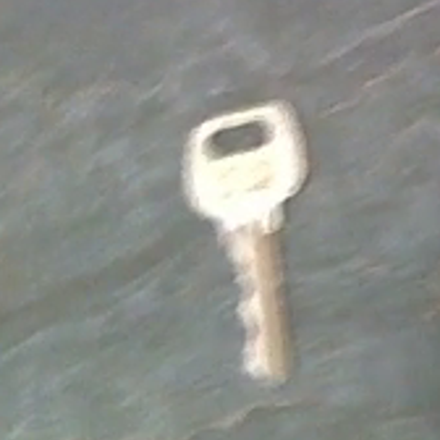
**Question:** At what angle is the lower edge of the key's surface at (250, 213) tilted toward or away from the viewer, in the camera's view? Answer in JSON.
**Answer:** {"direction": "none", "degrees": 0}

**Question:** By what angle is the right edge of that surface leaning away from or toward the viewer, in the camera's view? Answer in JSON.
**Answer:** {"direction": "toward", "degrees": 24}

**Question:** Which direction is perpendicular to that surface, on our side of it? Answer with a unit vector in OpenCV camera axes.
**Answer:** x=-0.43, y=-0.01, z=-0.90

